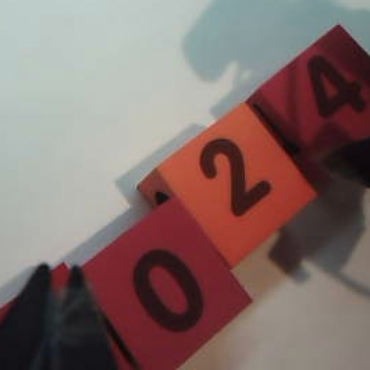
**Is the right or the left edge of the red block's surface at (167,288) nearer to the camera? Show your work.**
Normal (right, down, forward): x=0.22, y=-0.16, z=-0.96
Result: the left edge

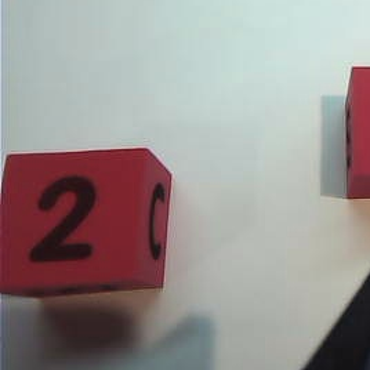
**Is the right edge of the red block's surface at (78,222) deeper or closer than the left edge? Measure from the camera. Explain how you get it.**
Normal (right, down, forward): x=-0.16, y=-0.21, z=-0.97
Result: closer

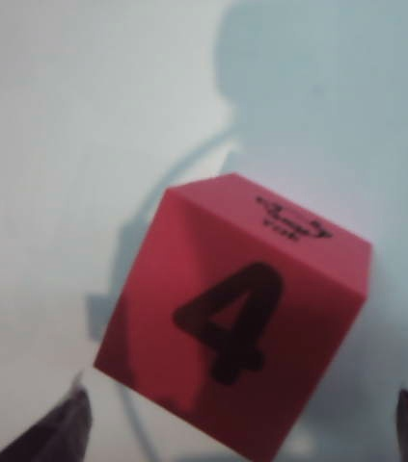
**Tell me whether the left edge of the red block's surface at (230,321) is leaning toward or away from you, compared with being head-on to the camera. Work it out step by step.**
Normal (right, down, forward): x=-0.37, y=0.17, z=-0.91
Result: away from me

